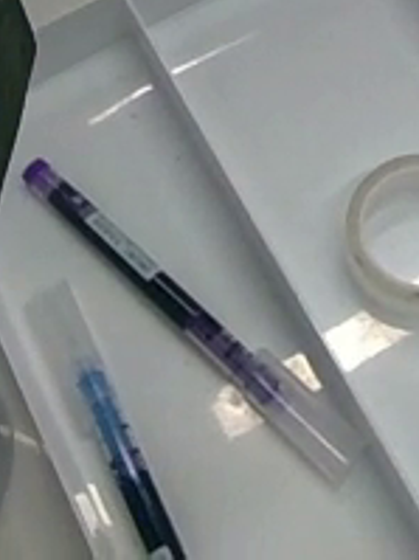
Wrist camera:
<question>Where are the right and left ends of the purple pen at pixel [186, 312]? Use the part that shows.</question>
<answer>[353, 463] and [27, 166]</answer>
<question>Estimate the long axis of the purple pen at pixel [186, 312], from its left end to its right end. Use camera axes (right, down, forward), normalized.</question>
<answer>[0.75, 0.64, -0.17]</answer>
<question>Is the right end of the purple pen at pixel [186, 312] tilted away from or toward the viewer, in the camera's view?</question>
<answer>Toward the viewer.</answer>
